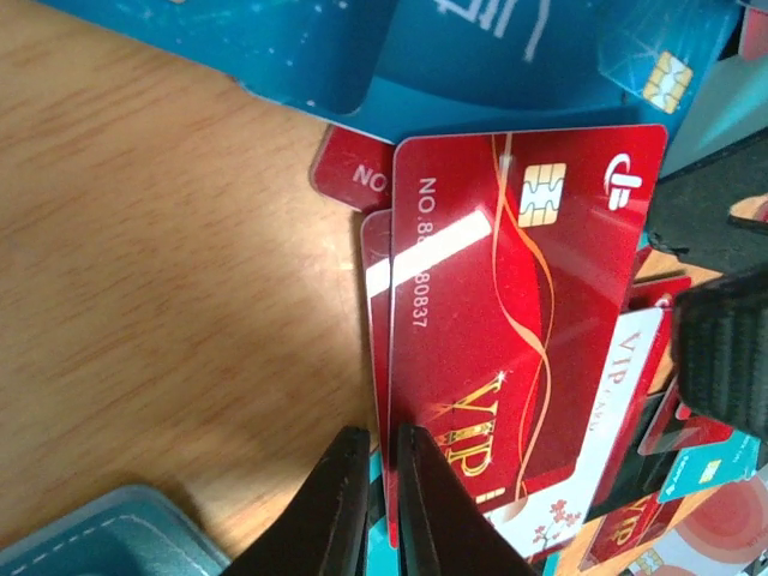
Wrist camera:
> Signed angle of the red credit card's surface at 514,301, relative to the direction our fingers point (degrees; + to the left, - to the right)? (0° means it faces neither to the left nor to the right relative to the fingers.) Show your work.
Normal (right, down, forward): [0.38, 0.44, -0.82]
Fingers: [0.01, -0.44, 0.90]
Result: -23
